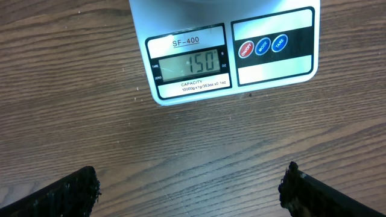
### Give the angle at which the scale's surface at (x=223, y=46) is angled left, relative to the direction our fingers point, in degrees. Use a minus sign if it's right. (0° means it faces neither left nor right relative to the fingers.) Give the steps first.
Normal (right, down, forward): (0.00, 0.33, -0.94)
Fingers: (0.01, -0.44, 0.90)
Result: 0

